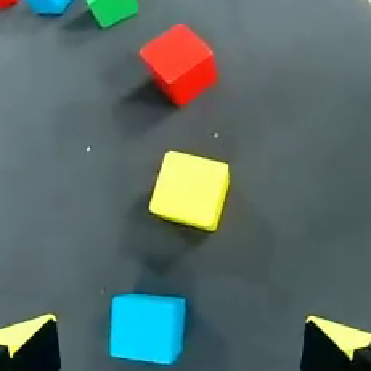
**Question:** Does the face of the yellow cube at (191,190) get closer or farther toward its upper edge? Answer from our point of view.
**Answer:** Farther

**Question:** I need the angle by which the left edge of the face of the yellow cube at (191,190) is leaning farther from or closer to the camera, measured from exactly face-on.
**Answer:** Farther from the camera by 8°

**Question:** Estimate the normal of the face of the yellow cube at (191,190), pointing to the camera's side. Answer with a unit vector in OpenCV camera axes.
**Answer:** x=-0.15, y=-0.22, z=-0.96

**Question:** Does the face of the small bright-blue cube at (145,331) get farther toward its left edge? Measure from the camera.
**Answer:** Yes

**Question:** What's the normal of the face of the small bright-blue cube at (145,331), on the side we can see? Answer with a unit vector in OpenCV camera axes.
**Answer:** x=-0.14, y=-0.26, z=-0.95

